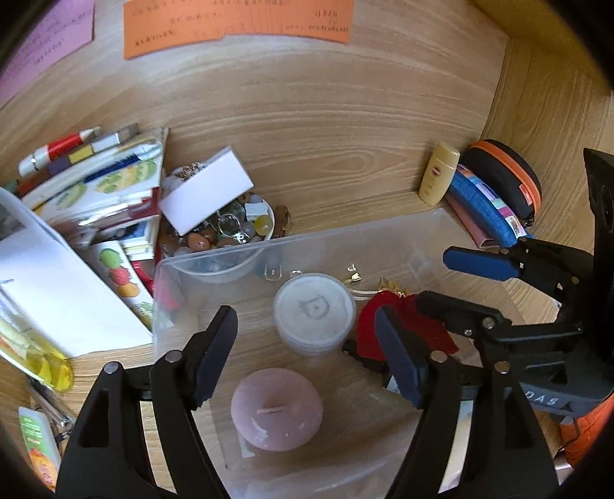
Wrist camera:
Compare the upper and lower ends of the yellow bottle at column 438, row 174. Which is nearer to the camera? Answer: the upper end
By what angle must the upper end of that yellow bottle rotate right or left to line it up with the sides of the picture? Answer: turn it left by 21°
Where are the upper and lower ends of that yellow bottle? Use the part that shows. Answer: column 449, row 144 and column 425, row 204
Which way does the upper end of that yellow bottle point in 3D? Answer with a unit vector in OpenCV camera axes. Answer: (0.05, -0.67, -0.74)
